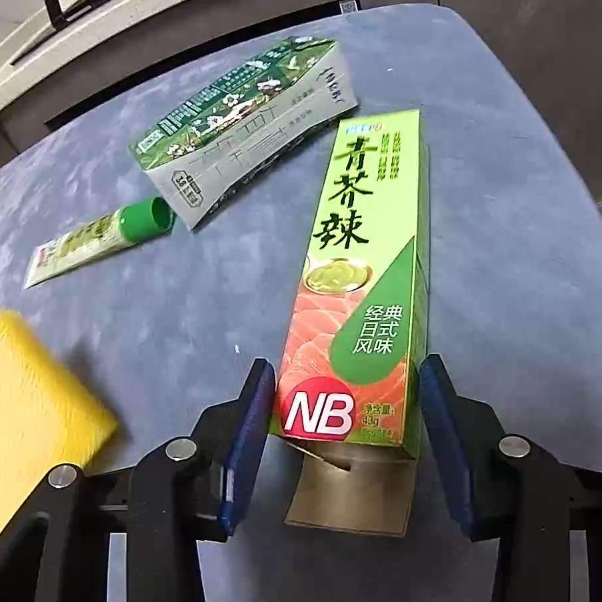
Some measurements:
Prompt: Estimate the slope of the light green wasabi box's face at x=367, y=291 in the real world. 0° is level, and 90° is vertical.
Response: 3°

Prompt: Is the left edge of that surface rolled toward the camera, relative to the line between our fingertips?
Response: No

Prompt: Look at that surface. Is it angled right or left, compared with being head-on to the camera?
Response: Left

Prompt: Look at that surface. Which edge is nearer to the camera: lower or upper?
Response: The lower edge

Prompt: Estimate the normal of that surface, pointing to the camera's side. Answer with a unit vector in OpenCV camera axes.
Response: [-0.33, -0.52, -0.79]

